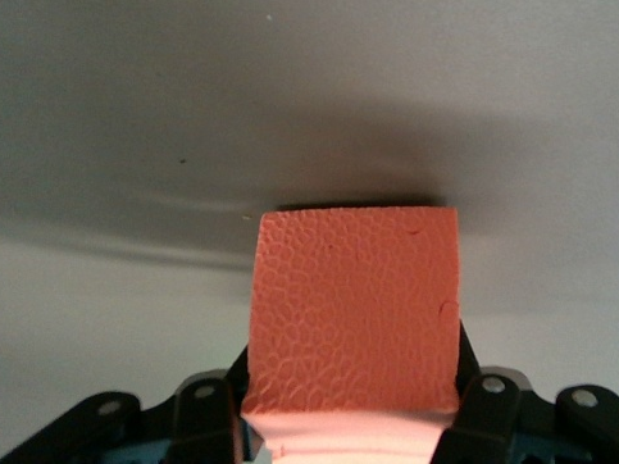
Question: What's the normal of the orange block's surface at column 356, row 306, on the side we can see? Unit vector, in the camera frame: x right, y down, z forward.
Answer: (-0.14, -0.43, -0.89)

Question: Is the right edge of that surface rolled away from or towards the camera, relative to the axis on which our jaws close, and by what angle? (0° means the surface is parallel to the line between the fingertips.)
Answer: 0 degrees

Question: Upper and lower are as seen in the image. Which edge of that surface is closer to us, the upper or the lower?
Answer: the lower edge

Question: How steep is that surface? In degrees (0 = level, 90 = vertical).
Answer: 80 degrees

